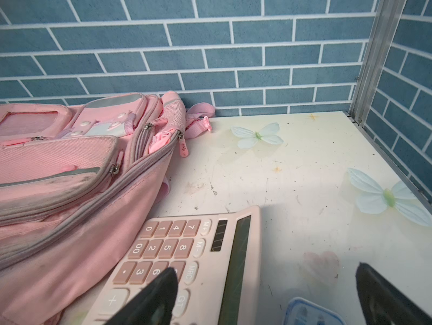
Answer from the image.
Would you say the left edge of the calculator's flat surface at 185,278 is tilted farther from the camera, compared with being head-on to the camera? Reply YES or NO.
YES
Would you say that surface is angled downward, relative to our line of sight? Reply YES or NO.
NO
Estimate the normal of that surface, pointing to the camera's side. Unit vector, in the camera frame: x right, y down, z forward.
x=-0.32, y=-0.78, z=-0.54
